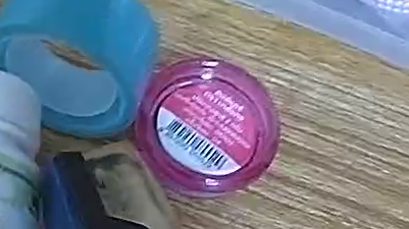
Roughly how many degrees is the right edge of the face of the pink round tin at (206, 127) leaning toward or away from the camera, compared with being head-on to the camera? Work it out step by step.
Normal (right, down, forward): (0.22, -0.51, -0.83)
Result: 15 degrees away from the camera.
